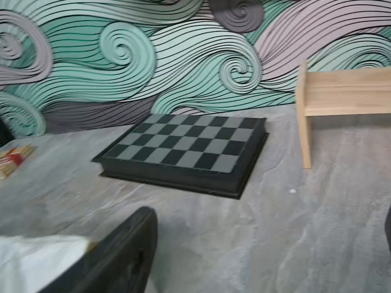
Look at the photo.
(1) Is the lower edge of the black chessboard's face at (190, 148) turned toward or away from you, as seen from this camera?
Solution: toward
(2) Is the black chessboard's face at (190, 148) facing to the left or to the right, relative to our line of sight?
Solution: left
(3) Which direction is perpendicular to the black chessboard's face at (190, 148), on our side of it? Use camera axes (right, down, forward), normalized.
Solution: [-0.29, -0.76, -0.59]
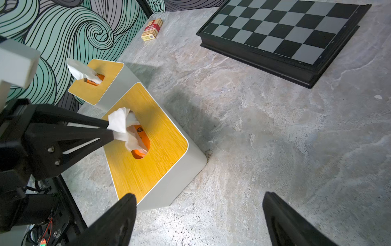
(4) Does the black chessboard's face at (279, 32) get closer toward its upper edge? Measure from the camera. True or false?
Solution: false
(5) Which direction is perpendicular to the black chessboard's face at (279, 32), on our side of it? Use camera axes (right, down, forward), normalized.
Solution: [-0.37, -0.38, -0.85]
